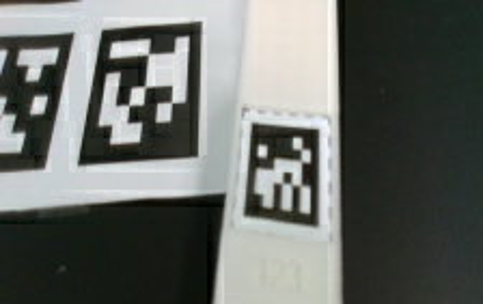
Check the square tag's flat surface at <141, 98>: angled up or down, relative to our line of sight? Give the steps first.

Normal (right, down, forward): [-0.04, -0.67, -0.74]
Result: up

